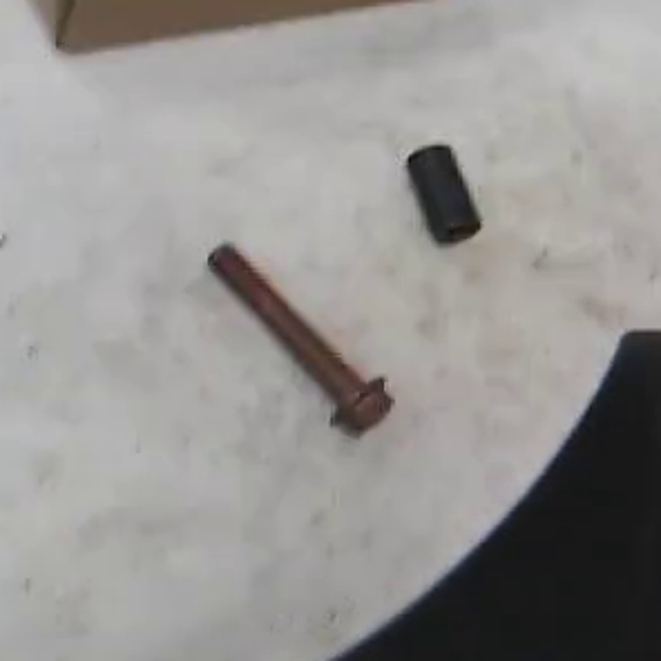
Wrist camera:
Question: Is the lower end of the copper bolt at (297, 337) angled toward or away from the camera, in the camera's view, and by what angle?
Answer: Toward by 16°.

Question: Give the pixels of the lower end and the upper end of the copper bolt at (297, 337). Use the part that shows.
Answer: (378, 422) and (214, 250)

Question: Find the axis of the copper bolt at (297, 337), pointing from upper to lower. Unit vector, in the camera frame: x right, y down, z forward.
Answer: [0.66, 0.71, -0.26]

